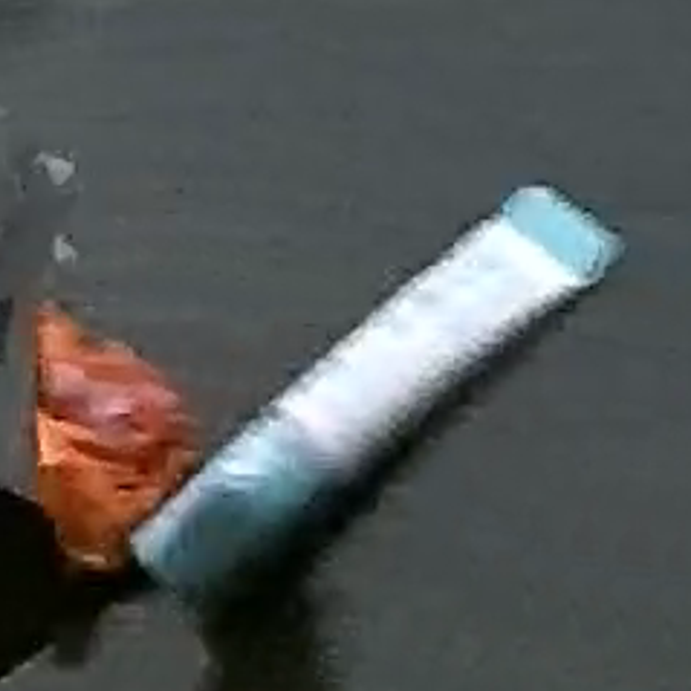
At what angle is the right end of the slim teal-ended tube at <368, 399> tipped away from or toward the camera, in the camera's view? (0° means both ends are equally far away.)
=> 11° away
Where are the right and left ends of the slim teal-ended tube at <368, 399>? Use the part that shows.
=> <591, 204> and <156, 598>
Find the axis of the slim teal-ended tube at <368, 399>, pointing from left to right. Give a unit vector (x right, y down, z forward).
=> (0.77, -0.61, 0.19)
